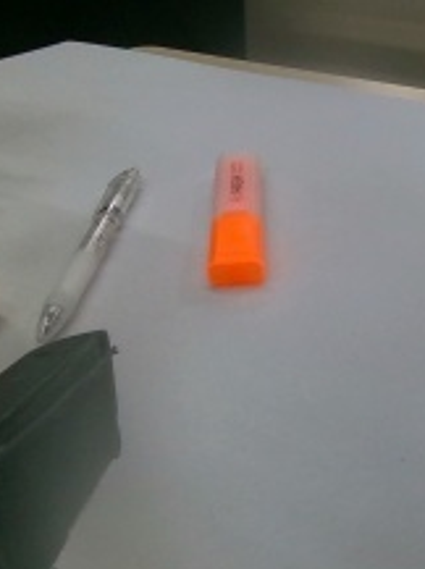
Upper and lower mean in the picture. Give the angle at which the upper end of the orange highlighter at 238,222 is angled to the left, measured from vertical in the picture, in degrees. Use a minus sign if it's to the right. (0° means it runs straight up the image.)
1

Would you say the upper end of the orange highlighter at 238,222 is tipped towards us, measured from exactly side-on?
No

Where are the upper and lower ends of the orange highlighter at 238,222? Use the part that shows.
237,155 and 240,287

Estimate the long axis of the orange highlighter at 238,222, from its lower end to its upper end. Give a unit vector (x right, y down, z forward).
(0.03, -0.60, 0.80)

